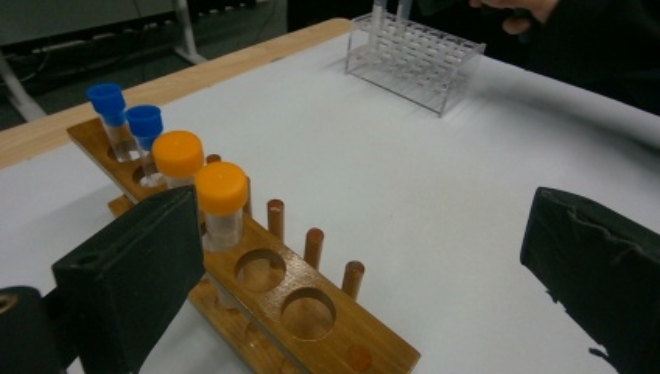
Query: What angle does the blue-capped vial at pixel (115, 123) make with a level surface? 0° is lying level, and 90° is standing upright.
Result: 87 degrees.
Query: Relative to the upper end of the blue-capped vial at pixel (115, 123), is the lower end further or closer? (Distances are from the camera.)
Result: Further.
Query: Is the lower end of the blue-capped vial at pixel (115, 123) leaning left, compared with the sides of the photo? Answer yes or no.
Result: No.
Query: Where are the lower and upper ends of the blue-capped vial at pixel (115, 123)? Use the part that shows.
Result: (129, 160) and (101, 84)
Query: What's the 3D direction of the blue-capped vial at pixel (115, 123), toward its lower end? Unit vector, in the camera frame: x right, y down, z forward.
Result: (-0.09, 0.75, 0.66)
